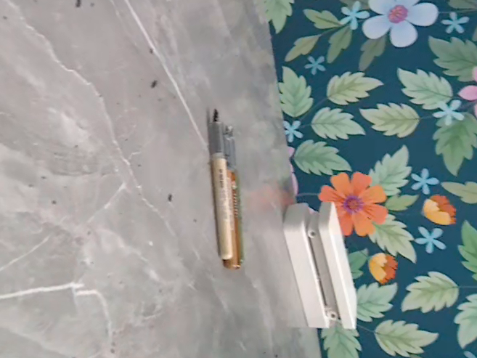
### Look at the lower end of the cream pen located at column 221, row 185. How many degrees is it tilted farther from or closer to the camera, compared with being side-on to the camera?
13 degrees closer to the camera.

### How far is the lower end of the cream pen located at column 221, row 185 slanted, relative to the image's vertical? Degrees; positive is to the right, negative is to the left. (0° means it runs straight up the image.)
6

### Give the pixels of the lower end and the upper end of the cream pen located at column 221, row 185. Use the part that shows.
column 228, row 261 and column 213, row 110

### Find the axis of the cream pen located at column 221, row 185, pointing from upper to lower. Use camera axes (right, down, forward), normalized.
x=0.10, y=0.97, z=-0.23

